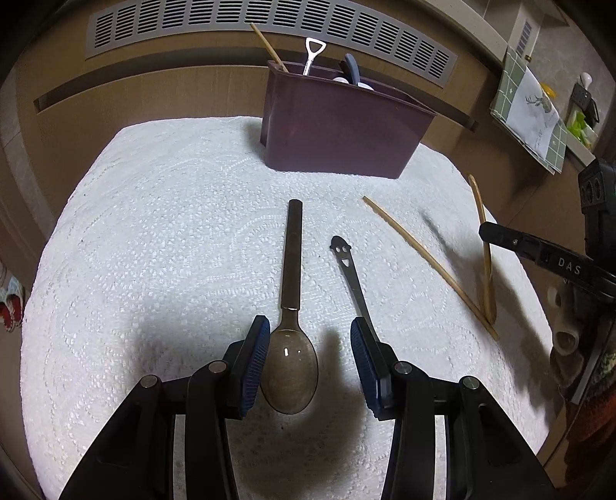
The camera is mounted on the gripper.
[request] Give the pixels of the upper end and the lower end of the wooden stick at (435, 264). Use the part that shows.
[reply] (363, 196) and (498, 339)
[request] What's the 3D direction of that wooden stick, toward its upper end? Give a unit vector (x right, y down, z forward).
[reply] [-0.64, -0.69, 0.34]
